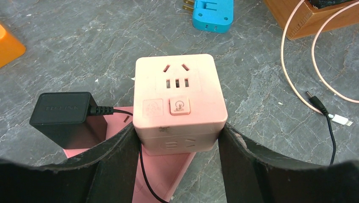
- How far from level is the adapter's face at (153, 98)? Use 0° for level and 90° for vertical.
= 11 degrees
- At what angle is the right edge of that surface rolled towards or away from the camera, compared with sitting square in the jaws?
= 1 degree away
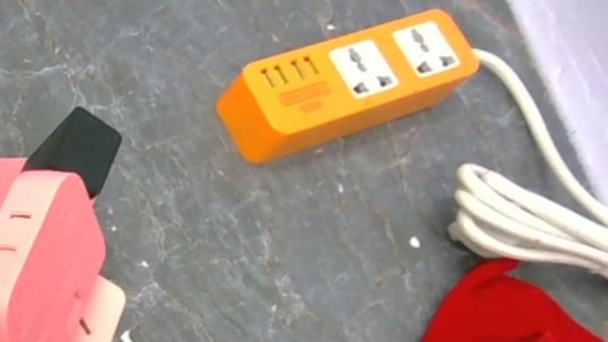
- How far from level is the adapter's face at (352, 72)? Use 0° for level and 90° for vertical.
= 1 degree
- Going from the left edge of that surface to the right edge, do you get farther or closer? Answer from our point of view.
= farther
